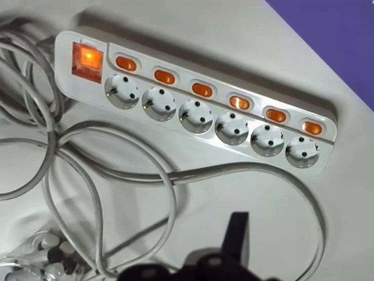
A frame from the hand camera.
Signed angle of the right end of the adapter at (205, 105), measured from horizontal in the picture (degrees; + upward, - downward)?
-19

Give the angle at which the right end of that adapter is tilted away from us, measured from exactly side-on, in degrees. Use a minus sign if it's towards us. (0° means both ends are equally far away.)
-5

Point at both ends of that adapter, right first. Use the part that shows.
(332, 149) and (52, 53)

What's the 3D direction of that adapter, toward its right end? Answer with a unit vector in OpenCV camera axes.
(0.95, 0.30, -0.10)

